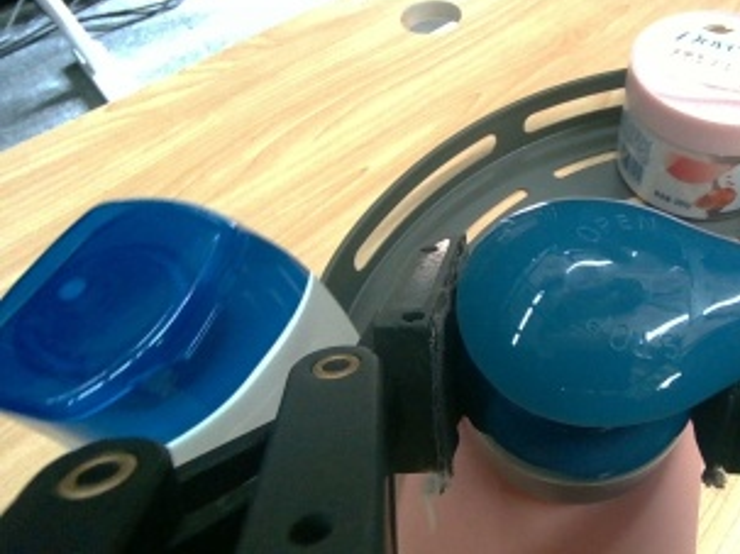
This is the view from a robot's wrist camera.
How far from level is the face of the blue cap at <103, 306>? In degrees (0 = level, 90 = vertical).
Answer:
3 degrees
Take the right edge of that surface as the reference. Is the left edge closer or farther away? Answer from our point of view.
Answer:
Farther away
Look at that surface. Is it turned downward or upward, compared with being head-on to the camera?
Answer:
Upward
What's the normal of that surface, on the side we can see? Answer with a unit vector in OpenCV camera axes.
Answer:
[-0.19, -0.53, -0.82]
